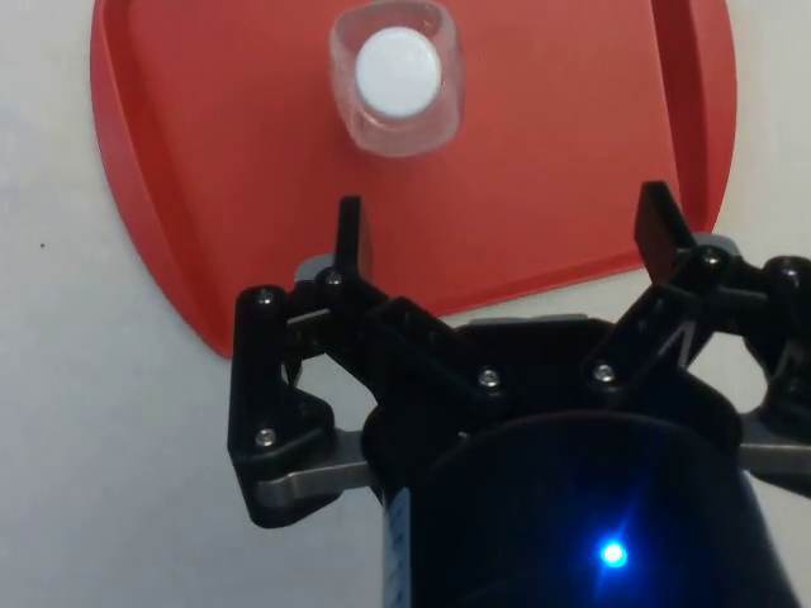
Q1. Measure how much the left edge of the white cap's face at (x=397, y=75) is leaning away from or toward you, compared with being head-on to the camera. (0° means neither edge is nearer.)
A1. 0°.

